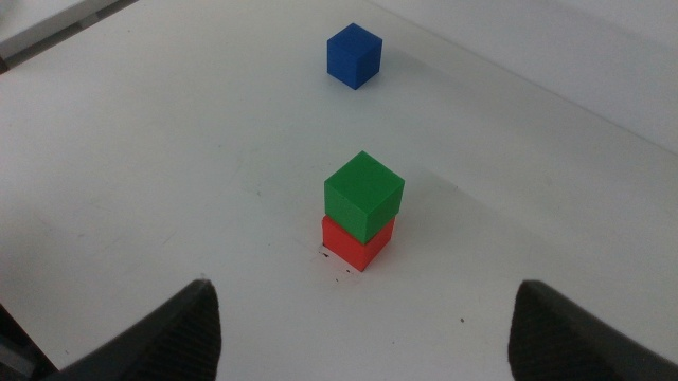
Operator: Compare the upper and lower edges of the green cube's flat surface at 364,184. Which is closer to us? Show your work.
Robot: Normal (right, down, forward): x=0.05, y=-0.56, z=-0.83
Result: lower
